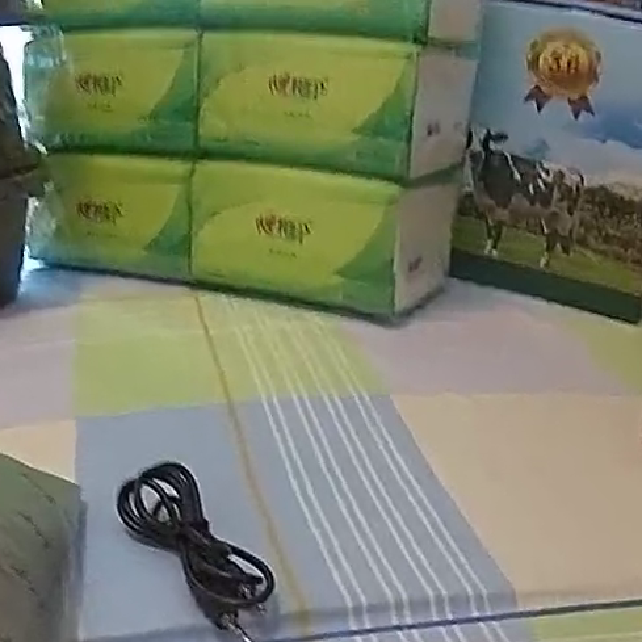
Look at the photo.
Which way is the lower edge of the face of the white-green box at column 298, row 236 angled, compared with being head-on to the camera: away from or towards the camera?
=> away from the camera
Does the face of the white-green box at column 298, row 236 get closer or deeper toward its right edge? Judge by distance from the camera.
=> closer
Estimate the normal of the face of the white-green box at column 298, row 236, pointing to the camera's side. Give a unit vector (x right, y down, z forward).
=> [-0.45, 0.23, -0.87]
